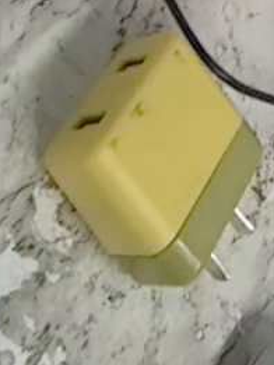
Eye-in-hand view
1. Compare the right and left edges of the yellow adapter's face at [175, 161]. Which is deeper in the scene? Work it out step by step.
Normal (right, down, forward): [0.61, -0.03, -0.79]
Result: right
